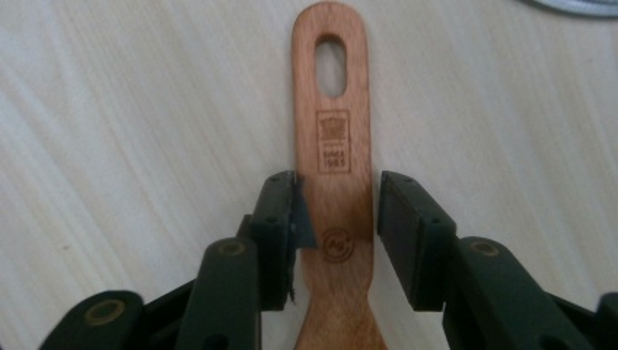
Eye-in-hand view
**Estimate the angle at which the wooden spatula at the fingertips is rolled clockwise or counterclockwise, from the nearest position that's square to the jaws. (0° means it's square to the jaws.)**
2 deg counterclockwise.

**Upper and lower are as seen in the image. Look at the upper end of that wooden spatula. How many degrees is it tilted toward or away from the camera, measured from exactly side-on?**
2 deg toward.

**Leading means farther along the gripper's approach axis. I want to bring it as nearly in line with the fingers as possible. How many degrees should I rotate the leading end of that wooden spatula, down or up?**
Turn it 73 deg down.

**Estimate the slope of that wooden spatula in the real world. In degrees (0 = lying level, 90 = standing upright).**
5 deg.

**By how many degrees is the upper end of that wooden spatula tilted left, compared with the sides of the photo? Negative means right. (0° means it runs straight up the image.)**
2

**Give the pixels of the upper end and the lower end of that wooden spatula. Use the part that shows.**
(329,2) and (340,349)

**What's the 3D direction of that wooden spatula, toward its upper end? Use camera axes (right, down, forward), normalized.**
x=-0.03, y=-1.00, z=-0.02

